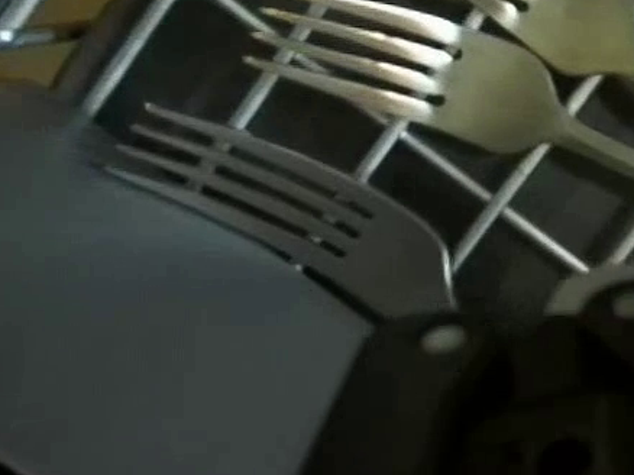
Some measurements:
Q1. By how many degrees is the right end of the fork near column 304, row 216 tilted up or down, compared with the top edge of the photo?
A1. down by 29°

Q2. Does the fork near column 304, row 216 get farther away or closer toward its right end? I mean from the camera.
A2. closer

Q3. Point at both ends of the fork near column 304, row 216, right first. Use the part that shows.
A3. column 457, row 299 and column 133, row 123

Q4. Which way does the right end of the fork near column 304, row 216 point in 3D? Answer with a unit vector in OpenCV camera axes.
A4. x=0.82, y=0.51, z=-0.27

